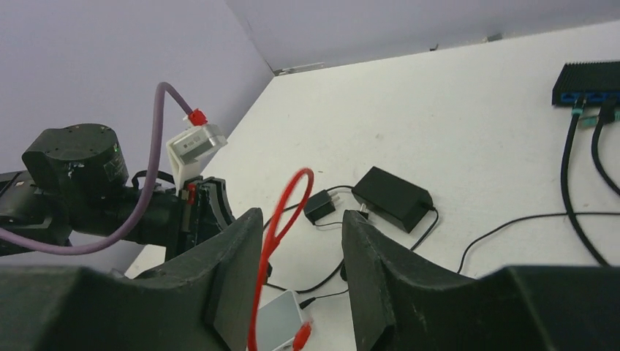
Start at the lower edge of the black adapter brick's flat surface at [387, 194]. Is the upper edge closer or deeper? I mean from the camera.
deeper
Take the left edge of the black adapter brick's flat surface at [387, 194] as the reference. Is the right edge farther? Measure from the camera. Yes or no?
no
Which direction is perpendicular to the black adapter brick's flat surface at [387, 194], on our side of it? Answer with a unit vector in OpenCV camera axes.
(-0.48, -0.60, -0.64)
